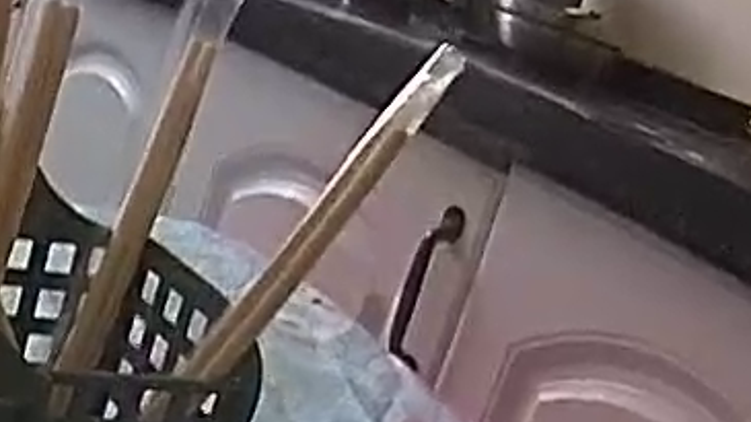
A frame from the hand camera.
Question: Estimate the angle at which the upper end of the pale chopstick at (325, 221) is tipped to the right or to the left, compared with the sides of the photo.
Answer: 38° right

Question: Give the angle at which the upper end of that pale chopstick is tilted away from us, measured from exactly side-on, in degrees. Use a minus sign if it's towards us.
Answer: -2

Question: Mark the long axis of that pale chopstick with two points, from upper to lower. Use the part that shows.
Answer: (454, 48) and (189, 390)

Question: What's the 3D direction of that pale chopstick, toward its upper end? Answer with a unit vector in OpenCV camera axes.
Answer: (0.63, -0.78, -0.01)

